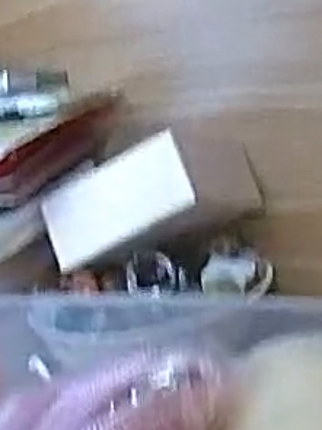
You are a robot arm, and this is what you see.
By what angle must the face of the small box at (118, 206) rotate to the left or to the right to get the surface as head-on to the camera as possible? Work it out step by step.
Normal (right, down, forward): [-0.47, 0.02, -0.88]
Result: turn it 30° to the right

